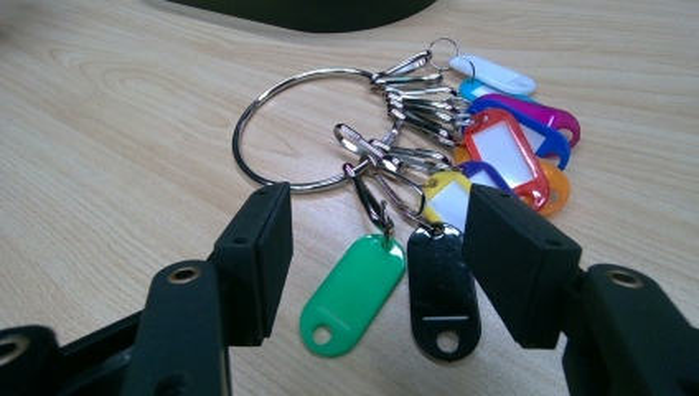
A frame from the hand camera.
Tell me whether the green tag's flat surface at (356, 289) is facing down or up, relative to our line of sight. Up
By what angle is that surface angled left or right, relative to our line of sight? 5° left
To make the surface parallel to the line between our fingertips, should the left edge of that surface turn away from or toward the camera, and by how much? Turn it 6° toward the camera
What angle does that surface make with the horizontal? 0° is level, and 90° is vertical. 2°
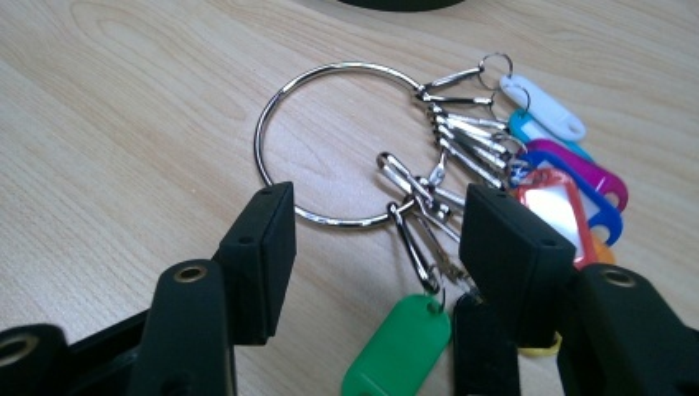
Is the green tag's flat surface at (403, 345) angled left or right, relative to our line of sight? Right
